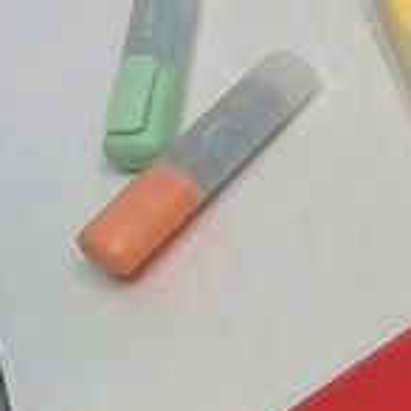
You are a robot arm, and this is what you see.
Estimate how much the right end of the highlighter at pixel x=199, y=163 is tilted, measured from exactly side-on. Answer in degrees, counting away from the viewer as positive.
36
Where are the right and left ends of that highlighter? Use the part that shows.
x=303, y=60 and x=97, y=265
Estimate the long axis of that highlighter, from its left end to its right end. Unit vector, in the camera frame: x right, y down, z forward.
x=0.58, y=-0.58, z=0.56
